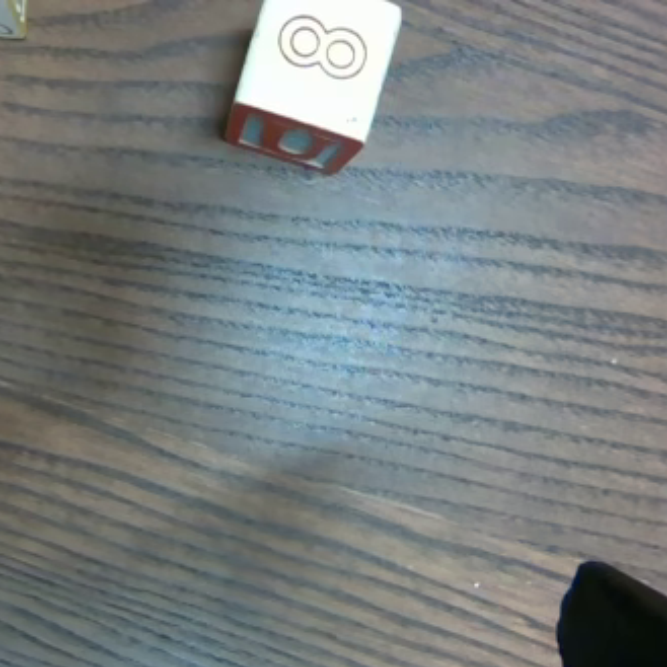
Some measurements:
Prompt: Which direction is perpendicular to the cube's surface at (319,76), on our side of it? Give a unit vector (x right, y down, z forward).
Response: x=0.22, y=0.04, z=-0.97

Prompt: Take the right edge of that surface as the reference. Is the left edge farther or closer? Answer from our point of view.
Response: closer

